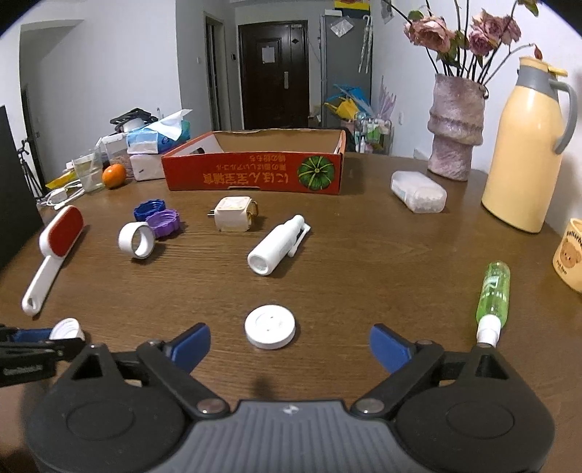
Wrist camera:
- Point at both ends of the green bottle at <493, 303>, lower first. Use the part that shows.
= <486, 345> and <498, 261>
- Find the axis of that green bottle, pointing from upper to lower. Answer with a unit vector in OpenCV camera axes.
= x=-0.60, y=0.51, z=-0.61
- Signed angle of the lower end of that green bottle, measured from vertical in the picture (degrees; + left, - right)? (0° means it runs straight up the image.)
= 8
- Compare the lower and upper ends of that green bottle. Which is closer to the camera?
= the lower end
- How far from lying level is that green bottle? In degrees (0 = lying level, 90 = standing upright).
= 4°
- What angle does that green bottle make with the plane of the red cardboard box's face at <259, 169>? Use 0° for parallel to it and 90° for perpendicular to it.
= 63°
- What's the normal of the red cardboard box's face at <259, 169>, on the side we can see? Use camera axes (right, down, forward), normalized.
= x=-0.18, y=0.57, z=-0.80
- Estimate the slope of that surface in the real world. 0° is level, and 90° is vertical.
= 88°
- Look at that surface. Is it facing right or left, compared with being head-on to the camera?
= left
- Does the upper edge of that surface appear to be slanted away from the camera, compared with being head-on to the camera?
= no
